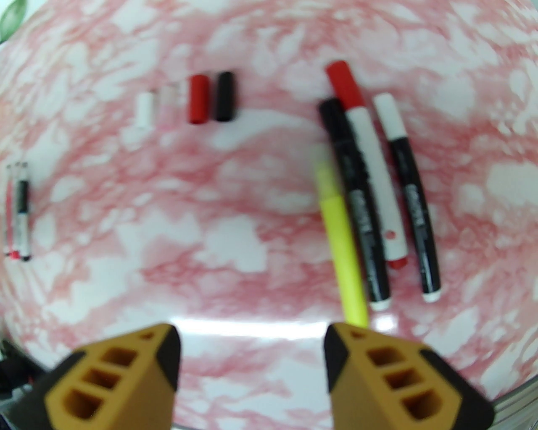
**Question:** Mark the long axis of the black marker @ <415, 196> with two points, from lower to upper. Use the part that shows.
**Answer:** <433, 302> and <380, 94>

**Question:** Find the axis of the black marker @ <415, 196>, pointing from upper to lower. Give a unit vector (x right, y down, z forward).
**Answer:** (0.25, 0.97, -0.04)

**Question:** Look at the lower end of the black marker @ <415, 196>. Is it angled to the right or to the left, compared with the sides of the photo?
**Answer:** to the right

